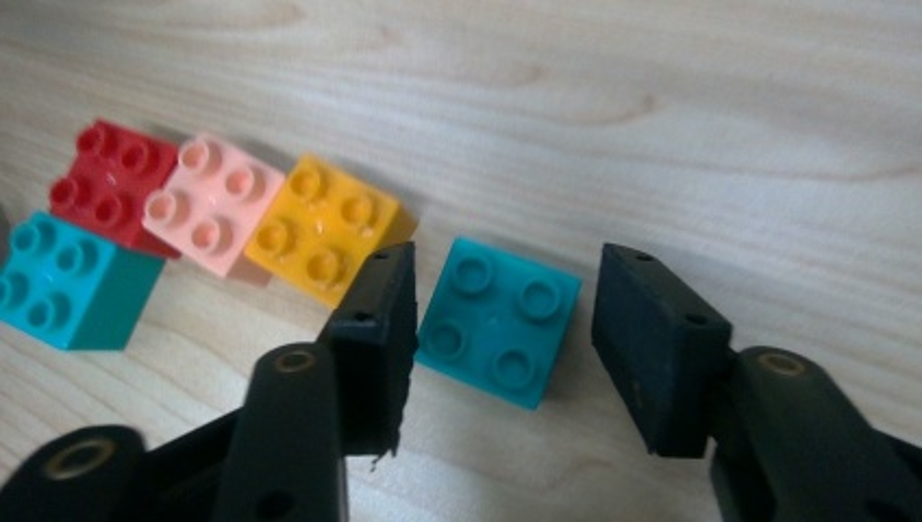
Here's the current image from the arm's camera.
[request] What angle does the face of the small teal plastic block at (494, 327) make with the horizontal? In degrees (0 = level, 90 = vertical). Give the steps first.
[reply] Normal (right, down, forward): [-0.10, -0.12, -0.99]
Up: [-0.16, -0.19, -0.97]
Result: 5 degrees
